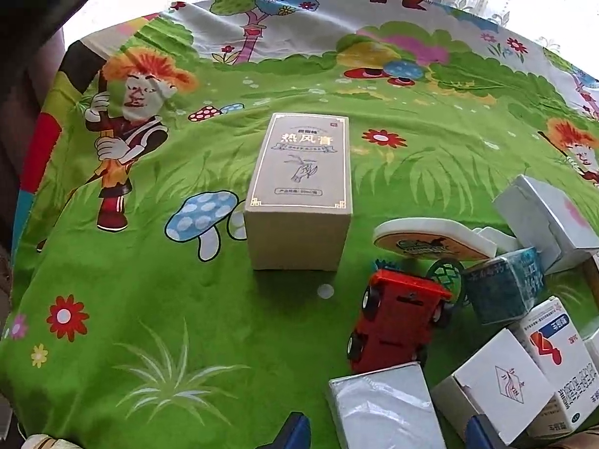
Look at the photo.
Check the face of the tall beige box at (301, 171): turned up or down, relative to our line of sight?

Up

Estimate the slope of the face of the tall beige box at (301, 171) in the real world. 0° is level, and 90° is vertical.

5°

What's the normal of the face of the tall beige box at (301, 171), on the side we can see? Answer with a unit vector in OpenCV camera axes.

x=0.03, y=-0.64, z=-0.77

